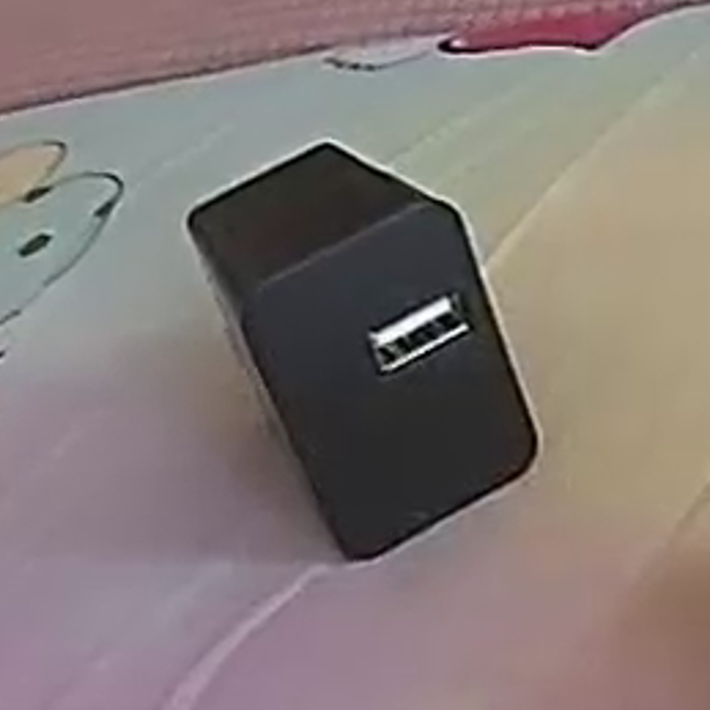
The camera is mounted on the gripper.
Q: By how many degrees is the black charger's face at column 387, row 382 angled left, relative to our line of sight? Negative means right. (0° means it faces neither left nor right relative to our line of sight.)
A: -15
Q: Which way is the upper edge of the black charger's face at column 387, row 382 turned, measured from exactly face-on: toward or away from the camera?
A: toward
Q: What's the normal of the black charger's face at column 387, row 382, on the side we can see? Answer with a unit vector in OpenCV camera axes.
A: (0.23, 0.28, -0.93)
